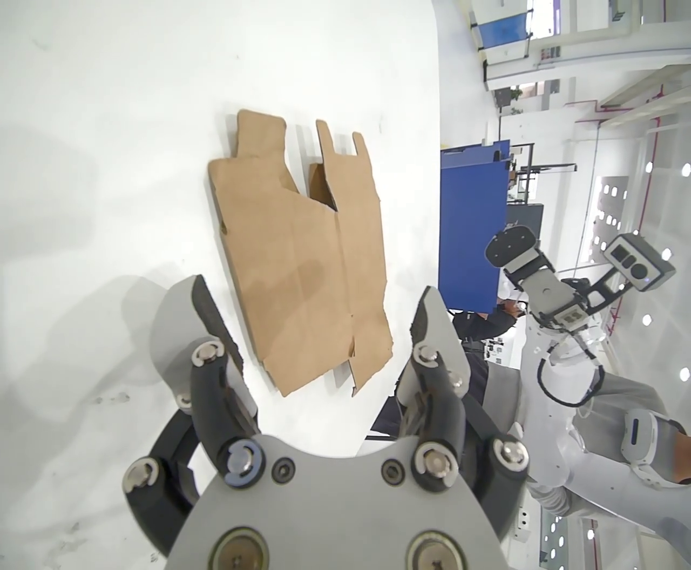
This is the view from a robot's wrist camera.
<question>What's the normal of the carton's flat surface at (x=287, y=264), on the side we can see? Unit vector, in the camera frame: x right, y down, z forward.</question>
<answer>(0.76, 0.11, -0.64)</answer>
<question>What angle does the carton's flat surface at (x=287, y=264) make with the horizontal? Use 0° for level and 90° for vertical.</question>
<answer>9 degrees.</answer>
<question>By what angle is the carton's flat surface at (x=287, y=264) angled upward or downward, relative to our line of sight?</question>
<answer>Down by 4 degrees.</answer>
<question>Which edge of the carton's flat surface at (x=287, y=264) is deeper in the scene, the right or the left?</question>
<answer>Right.</answer>
